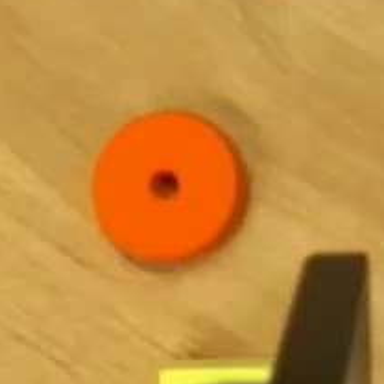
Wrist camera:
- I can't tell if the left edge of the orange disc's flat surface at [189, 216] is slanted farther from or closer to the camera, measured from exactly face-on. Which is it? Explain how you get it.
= Normal (right, down, forward): [-0.26, -0.08, -0.96]
Result: Farther
